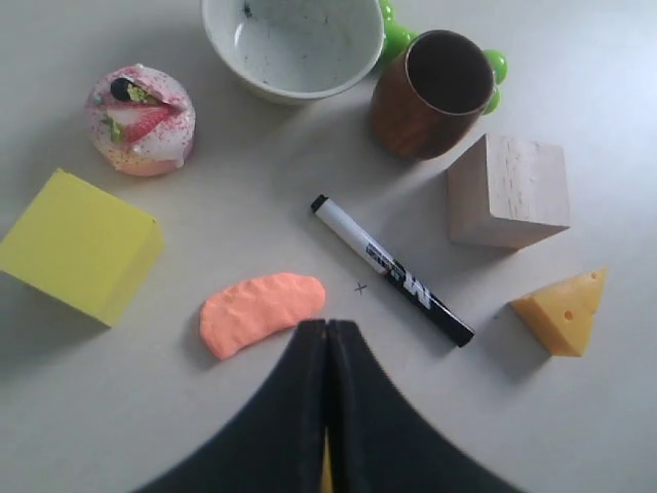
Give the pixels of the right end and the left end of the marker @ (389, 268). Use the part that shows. (469, 341) and (315, 199)
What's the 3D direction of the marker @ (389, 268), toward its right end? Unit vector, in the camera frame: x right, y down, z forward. (0.73, 0.68, 0.00)
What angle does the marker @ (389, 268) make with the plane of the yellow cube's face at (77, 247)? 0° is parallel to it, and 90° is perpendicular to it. 0 degrees
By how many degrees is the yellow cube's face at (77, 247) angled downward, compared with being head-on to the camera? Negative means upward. -15
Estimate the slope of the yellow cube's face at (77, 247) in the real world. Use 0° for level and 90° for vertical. 1 degree
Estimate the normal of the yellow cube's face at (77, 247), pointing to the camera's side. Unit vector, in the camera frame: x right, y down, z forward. (0.23, -0.26, -0.94)
